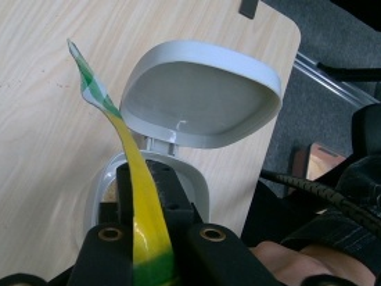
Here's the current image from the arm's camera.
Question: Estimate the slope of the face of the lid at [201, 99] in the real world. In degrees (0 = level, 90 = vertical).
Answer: 89°

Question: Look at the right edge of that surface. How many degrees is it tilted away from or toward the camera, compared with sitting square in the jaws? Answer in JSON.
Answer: {"direction": "toward", "degrees": 10}

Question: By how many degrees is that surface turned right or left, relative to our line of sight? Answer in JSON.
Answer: {"direction": "left", "degrees": 7}

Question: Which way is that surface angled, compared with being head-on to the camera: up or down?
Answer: Down

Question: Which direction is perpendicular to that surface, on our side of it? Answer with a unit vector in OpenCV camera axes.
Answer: (-0.09, 0.91, -0.40)

